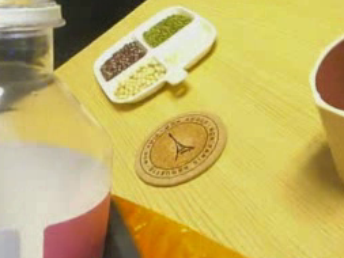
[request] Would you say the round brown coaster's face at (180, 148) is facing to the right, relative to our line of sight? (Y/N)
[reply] N
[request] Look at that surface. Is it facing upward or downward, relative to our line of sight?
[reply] Up
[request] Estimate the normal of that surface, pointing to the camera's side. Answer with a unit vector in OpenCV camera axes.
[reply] [-0.36, -0.63, -0.69]
